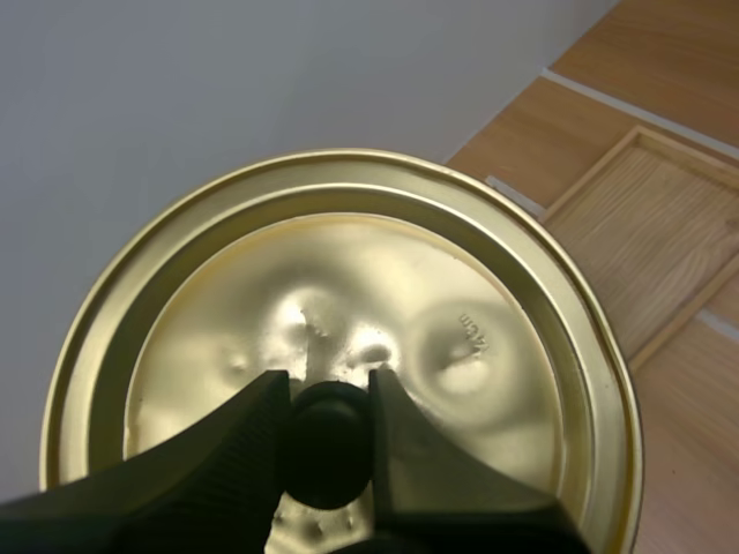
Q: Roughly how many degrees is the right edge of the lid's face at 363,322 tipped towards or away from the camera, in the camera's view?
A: Towards by 6 deg
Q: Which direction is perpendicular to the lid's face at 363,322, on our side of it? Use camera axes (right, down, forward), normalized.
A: [-0.10, -0.15, -0.98]
